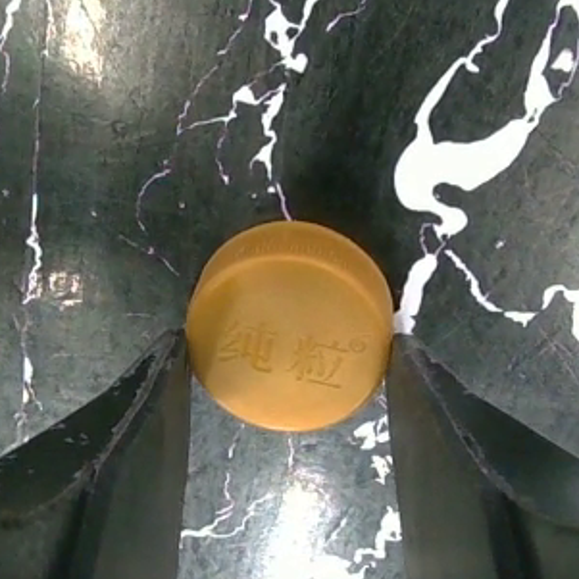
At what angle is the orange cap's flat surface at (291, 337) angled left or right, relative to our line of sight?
4 degrees left.
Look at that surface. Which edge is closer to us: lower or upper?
Upper.
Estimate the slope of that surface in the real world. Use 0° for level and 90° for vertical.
4 degrees.
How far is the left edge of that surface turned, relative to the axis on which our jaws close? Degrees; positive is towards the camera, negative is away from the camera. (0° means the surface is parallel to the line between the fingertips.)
-3
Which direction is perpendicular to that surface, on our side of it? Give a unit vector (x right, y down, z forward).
(-0.06, 0.39, -0.92)
